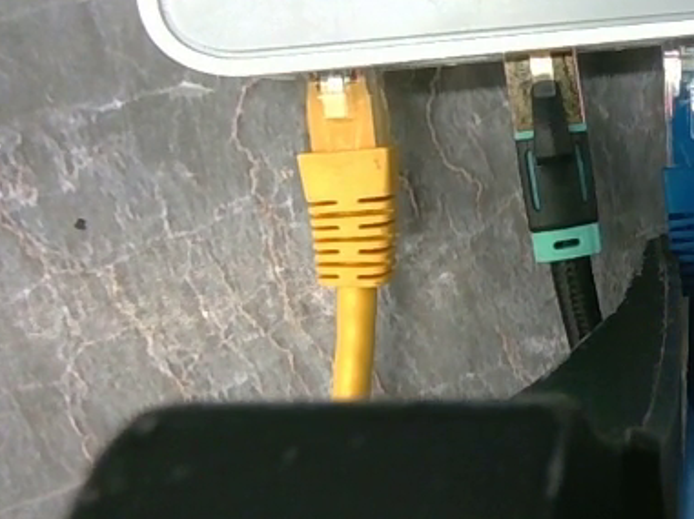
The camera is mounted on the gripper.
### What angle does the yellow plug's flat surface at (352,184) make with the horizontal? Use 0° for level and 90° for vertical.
5°

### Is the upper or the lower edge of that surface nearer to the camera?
the upper edge

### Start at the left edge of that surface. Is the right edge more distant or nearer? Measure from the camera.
nearer

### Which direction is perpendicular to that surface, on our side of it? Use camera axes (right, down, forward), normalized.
[-0.29, 0.22, -0.93]

